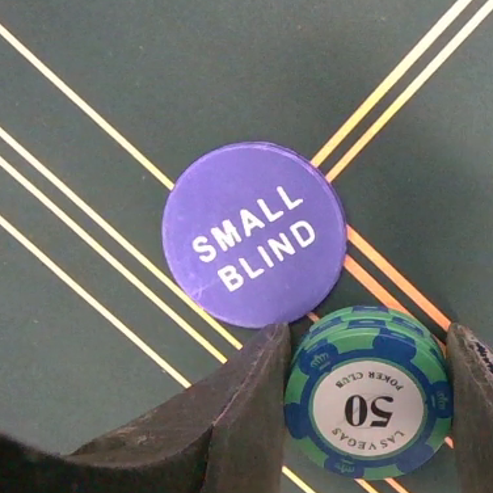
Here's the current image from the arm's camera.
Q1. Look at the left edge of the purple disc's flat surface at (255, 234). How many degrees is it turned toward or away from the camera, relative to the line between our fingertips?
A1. 4 degrees away

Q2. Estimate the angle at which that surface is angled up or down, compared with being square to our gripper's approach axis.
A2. 34 degrees up

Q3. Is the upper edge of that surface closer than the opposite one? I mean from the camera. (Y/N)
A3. Y

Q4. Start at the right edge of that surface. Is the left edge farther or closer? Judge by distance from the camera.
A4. farther

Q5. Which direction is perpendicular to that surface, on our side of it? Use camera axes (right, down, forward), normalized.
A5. x=-0.28, y=0.17, z=-0.94

